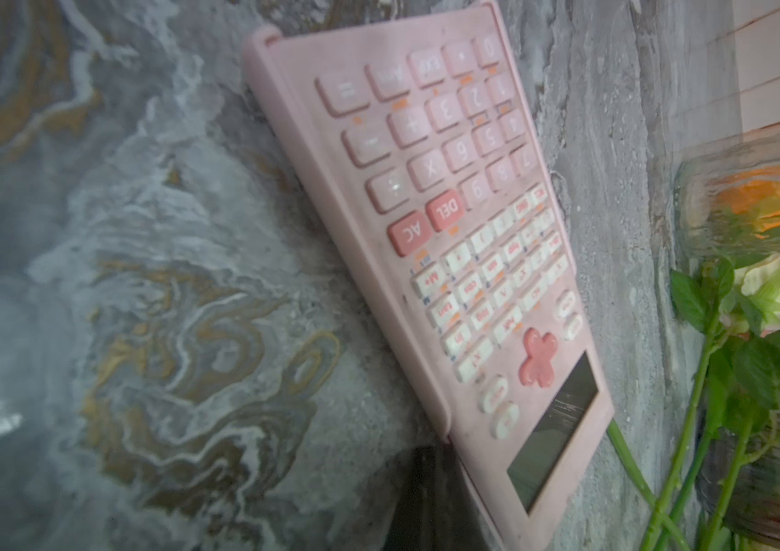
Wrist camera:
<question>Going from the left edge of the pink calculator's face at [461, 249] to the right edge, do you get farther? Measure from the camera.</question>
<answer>yes</answer>
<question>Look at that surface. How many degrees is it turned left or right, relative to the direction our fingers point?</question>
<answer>right by 39 degrees</answer>
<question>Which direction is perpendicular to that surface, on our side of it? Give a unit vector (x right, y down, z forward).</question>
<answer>x=0.47, y=-0.02, z=-0.88</answer>
